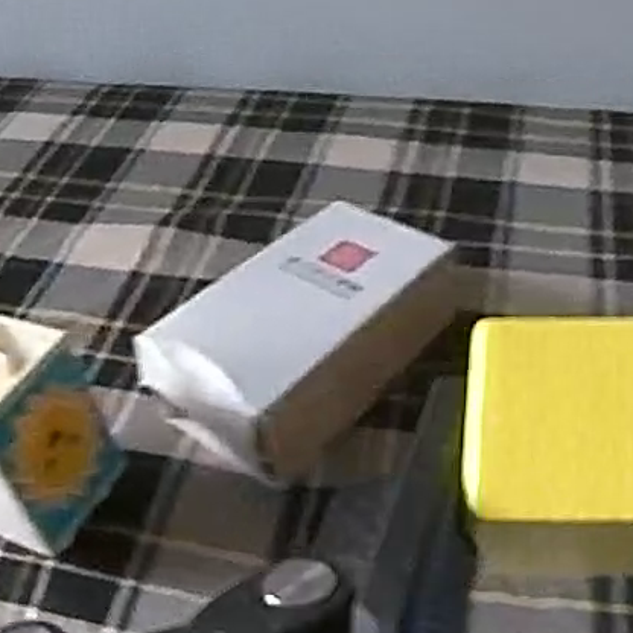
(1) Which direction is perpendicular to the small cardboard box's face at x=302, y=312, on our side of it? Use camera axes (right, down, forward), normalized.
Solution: x=-0.06, y=-0.76, z=-0.64
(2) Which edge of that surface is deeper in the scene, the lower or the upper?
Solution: The upper edge.
